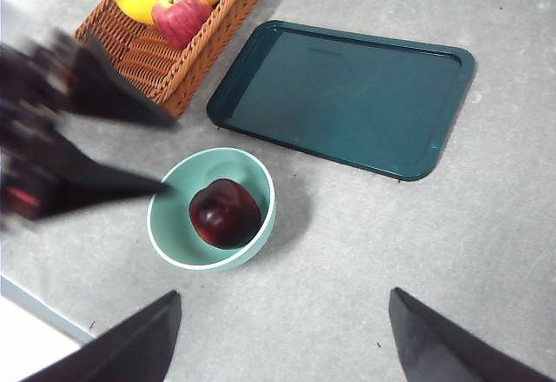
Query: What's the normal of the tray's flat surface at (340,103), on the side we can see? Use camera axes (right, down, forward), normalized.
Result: x=-0.27, y=-0.47, z=-0.84
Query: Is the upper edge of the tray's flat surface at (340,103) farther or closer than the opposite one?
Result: Farther
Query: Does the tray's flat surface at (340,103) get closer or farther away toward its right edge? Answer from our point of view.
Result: Closer
